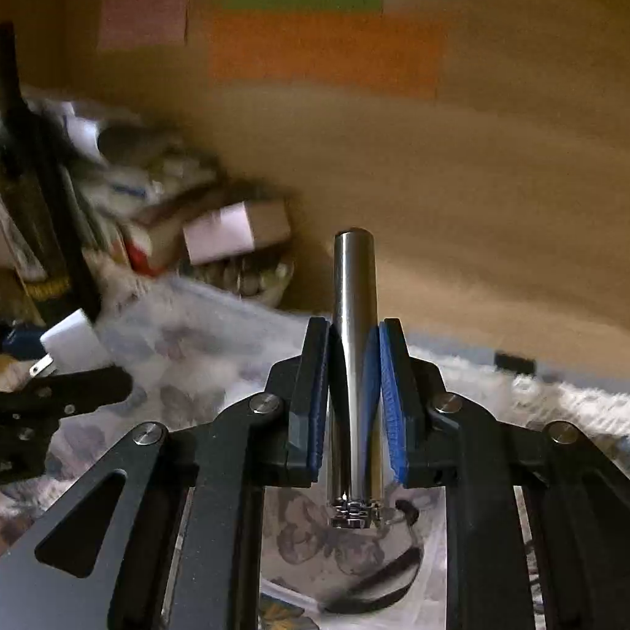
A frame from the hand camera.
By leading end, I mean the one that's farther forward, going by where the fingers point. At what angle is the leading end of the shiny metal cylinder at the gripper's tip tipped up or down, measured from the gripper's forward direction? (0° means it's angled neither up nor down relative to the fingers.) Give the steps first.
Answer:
Ends: upper (353, 229); lower (355, 528)
Axis, lower to upper (right, down, forward): [0.05, -0.90, 0.44]
Fingers: [0.09, -0.44, 0.89]
Result: Up by 37°
